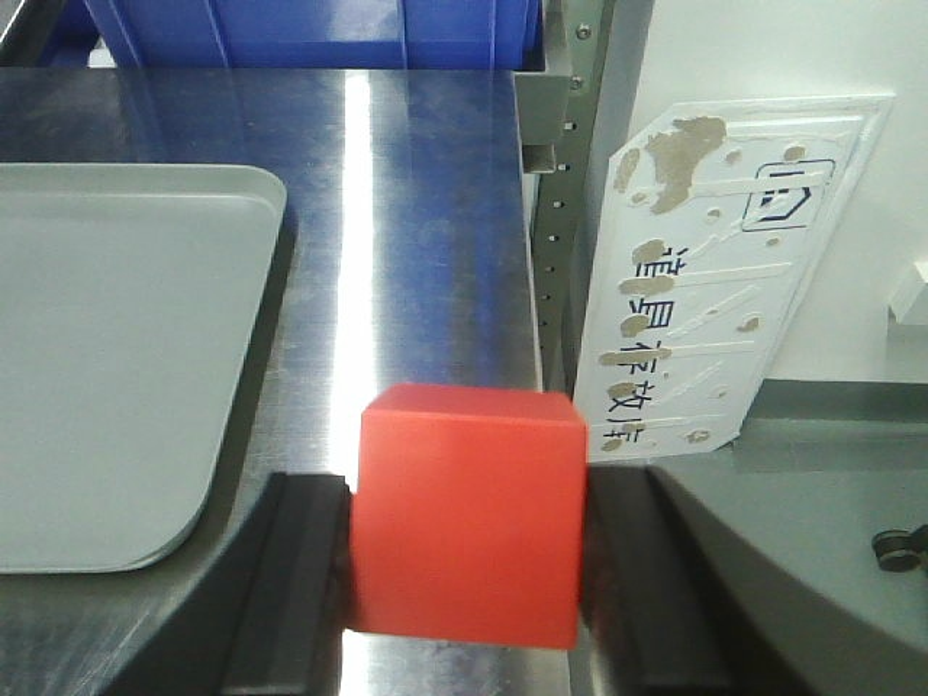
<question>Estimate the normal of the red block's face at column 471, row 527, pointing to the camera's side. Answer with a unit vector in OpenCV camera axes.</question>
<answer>(-0.05, 0.08, -1.00)</answer>
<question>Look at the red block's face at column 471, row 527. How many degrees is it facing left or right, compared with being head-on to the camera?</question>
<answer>Left by 2 degrees</answer>
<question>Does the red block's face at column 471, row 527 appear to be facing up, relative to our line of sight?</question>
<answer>No</answer>
